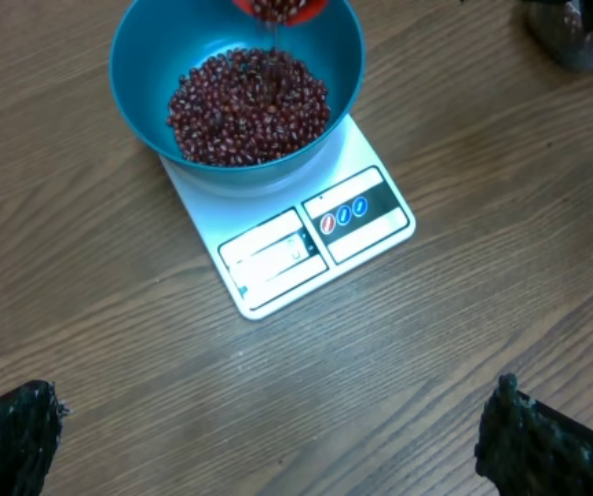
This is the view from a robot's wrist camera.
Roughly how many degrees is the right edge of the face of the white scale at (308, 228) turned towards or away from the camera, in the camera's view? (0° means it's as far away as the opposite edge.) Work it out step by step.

Normal (right, down, forward): x=0.07, y=-0.18, z=-0.98
Result: away by 6°

